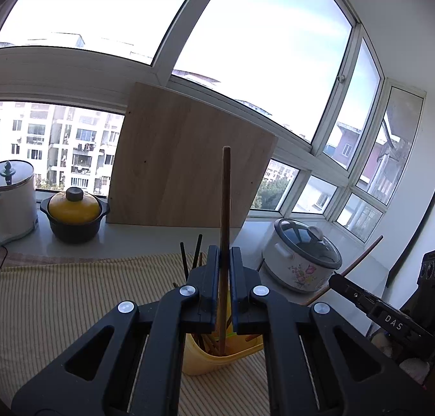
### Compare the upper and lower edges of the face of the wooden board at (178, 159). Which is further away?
the lower edge

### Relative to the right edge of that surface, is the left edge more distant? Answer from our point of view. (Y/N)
N

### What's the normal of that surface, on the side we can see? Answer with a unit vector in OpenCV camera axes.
x=0.51, y=0.48, z=-0.72

